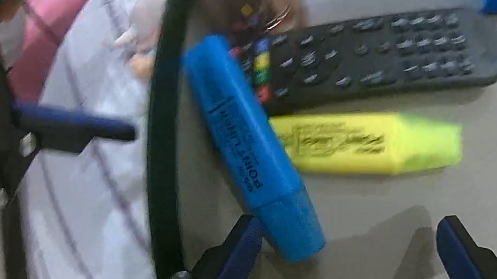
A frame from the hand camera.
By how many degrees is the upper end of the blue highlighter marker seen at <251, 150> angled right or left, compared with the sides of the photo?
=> left by 26°
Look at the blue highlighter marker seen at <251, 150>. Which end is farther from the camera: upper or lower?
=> the upper end
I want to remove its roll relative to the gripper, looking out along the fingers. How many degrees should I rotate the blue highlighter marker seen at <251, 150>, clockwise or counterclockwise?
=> turn it clockwise by 29°
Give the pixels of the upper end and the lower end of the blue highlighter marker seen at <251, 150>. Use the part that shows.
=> <201, 38> and <310, 258>
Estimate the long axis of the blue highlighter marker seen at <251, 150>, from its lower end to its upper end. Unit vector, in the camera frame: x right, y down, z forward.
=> (-0.44, -0.88, 0.16)
